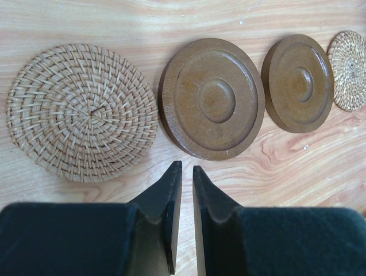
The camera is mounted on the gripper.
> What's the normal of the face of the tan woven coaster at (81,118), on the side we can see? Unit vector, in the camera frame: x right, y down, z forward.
x=0.40, y=0.00, z=-0.92
